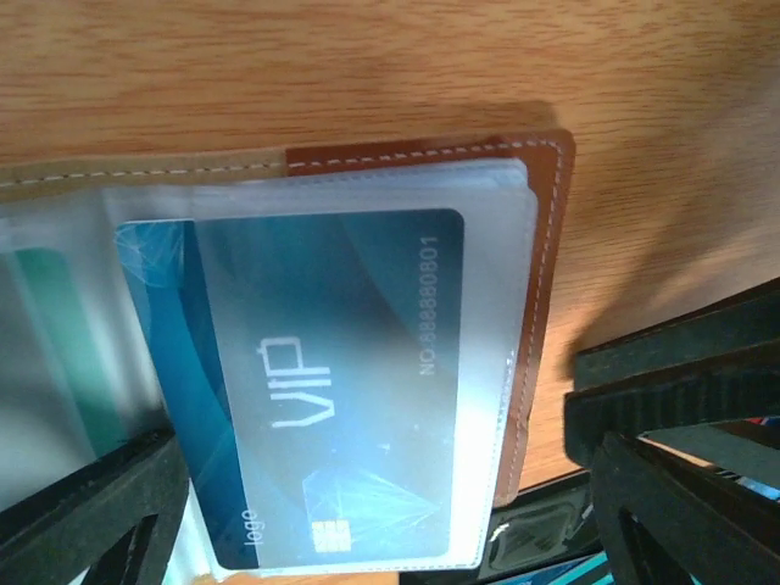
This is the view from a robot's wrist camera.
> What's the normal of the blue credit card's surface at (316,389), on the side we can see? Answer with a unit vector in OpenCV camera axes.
(0.16, 0.41, -0.90)
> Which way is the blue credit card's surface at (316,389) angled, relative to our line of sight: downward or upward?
down
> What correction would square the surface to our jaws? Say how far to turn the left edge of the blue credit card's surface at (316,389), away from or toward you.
turn it 9° away from me
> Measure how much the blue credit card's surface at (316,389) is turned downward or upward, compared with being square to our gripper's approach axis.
2° up
